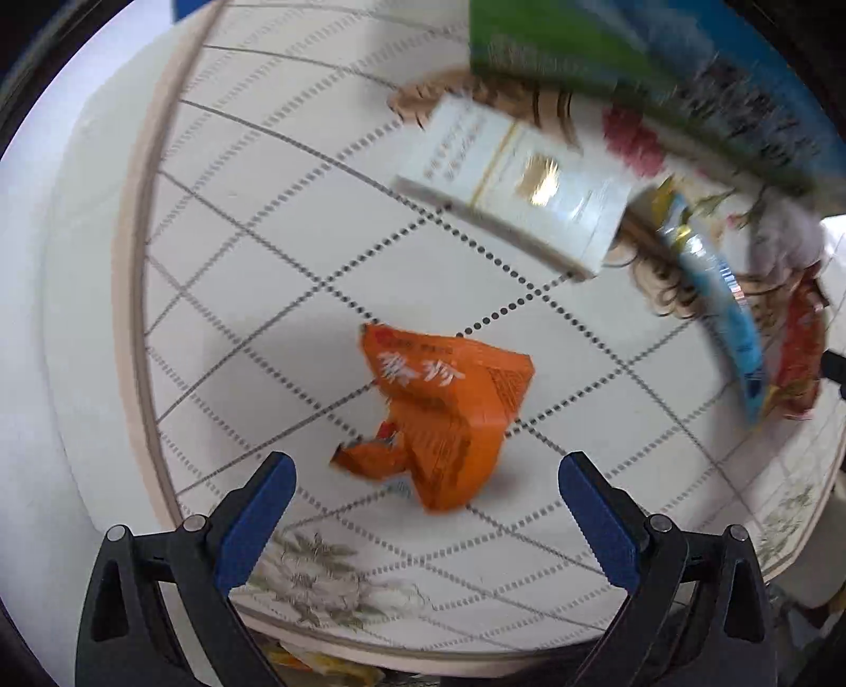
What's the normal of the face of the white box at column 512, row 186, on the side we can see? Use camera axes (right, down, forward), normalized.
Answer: x=-0.12, y=0.13, z=-0.98
